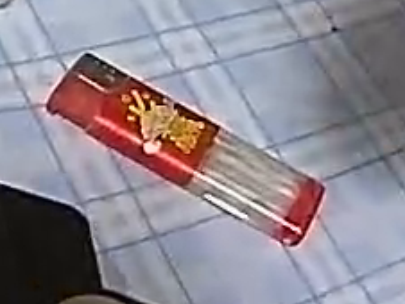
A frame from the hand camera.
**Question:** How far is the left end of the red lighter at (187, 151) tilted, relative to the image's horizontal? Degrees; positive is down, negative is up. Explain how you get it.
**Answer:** Ends: left (57, 78); right (317, 222)
Result: -29

